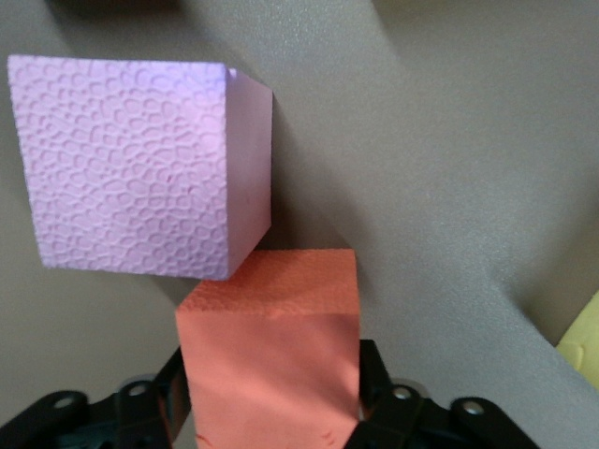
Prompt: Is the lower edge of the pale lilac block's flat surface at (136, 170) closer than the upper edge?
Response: Nope.

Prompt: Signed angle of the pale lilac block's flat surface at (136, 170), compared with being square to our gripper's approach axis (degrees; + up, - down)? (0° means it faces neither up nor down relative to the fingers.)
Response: -11

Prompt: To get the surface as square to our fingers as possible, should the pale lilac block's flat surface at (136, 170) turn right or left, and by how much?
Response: Turn it right by 5 degrees.

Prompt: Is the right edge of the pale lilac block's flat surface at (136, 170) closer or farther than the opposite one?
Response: Closer.

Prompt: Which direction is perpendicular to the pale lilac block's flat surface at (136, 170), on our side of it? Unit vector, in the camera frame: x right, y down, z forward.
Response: x=-0.10, y=0.27, z=-0.96

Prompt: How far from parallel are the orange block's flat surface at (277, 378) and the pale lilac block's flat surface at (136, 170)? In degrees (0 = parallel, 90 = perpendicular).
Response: 3 degrees.

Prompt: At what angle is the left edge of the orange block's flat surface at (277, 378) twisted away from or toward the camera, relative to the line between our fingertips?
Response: Away by 3 degrees.

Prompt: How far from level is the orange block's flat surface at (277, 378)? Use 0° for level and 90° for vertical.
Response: 3 degrees.

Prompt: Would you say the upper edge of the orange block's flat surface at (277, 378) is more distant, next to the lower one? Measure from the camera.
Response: Nope.

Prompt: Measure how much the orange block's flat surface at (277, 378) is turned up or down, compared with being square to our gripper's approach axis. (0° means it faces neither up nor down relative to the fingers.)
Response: Down by 12 degrees.

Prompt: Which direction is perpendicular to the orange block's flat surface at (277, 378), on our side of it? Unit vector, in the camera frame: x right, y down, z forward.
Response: x=-0.06, y=0.29, z=-0.96

